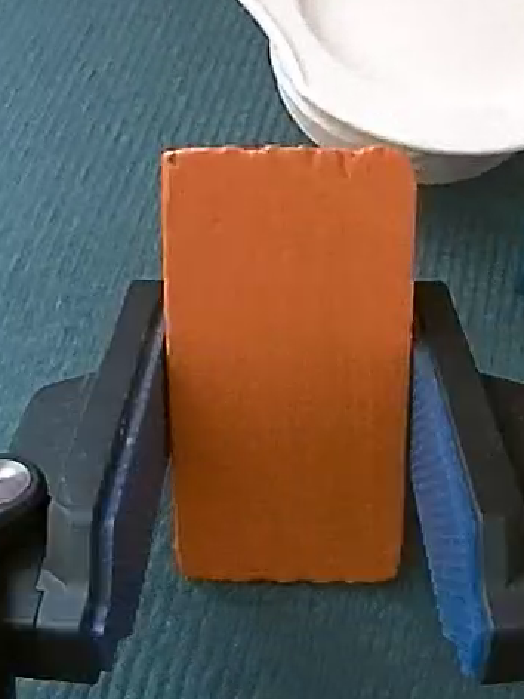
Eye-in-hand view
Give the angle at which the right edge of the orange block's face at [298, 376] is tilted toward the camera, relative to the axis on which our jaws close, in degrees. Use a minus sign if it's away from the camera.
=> -1
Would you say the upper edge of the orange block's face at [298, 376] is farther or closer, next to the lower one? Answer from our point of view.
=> closer
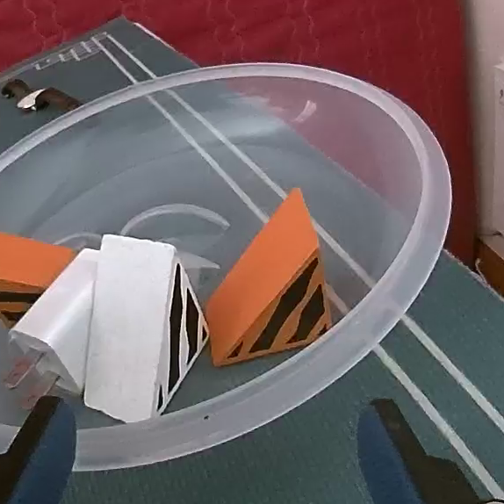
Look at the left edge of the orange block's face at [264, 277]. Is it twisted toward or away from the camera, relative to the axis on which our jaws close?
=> away from the camera
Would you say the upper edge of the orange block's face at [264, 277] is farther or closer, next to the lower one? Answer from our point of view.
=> farther
